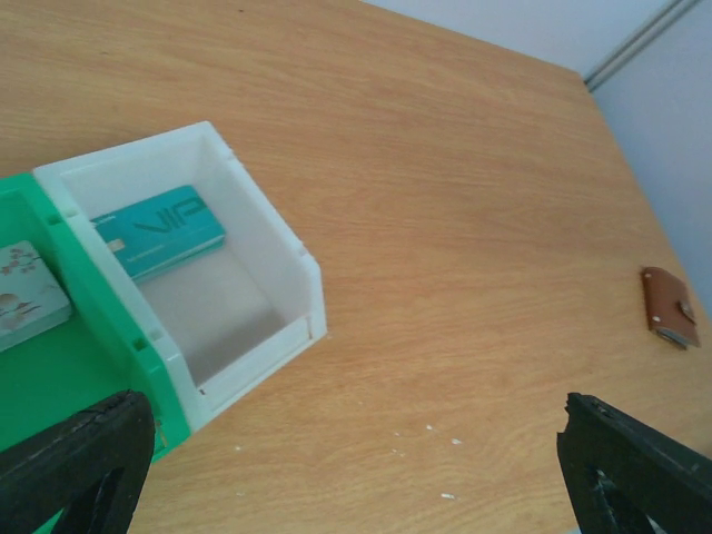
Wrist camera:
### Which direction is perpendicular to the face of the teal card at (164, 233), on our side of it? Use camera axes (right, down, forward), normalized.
[0.48, -0.39, -0.78]

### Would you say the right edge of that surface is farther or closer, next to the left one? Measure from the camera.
Farther

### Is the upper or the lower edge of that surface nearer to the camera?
The lower edge

